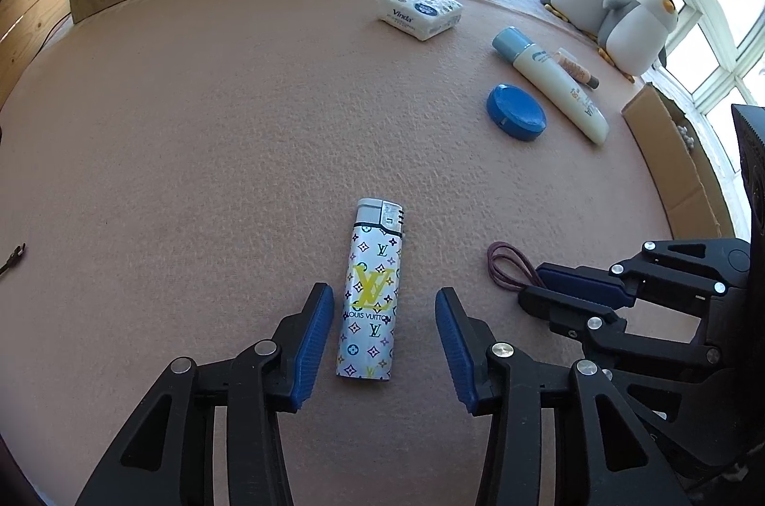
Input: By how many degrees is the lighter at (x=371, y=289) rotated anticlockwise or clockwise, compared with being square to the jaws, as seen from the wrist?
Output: 6° clockwise
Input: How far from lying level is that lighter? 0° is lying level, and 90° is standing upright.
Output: 1°
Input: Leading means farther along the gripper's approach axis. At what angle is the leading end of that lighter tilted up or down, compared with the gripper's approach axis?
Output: 48° up
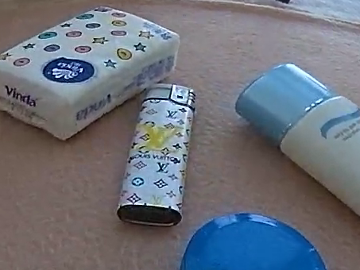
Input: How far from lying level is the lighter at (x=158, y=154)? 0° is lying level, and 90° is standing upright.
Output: 0°
